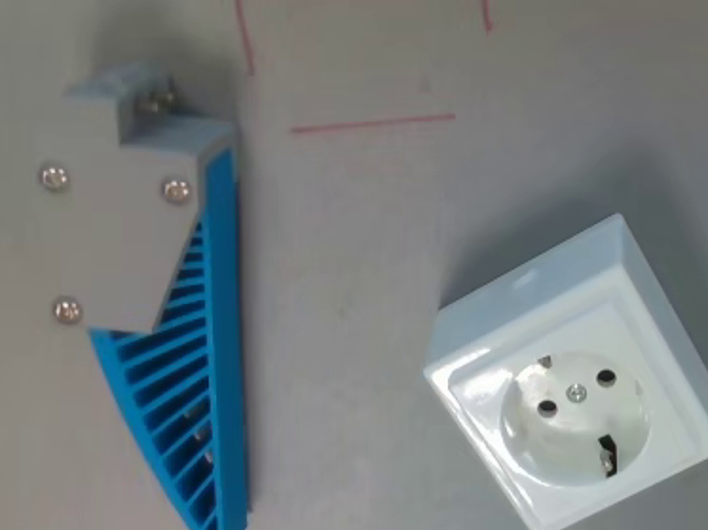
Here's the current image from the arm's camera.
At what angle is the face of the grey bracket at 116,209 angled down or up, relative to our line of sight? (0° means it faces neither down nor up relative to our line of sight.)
Down by 19 degrees.

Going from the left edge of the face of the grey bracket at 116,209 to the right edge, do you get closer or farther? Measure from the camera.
Closer.

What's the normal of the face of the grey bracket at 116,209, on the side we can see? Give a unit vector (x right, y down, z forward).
(-0.11, 0.34, -0.93)

